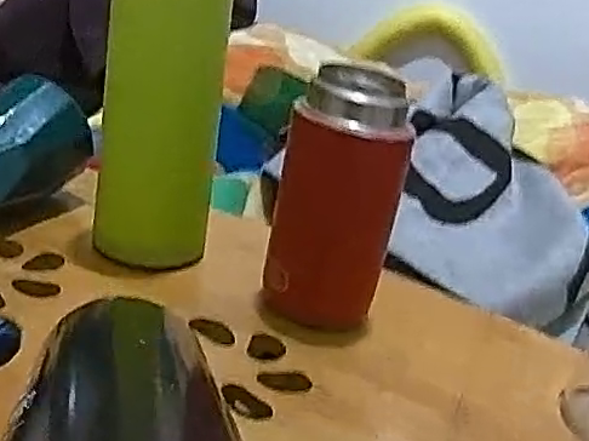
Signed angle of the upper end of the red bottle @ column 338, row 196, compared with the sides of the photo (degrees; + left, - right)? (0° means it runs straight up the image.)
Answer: -11
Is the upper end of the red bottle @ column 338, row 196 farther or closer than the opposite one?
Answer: closer
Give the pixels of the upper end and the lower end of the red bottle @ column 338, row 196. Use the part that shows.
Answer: column 362, row 61 and column 309, row 331
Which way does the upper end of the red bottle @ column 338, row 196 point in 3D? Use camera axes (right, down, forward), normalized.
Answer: (0.18, -0.92, -0.34)
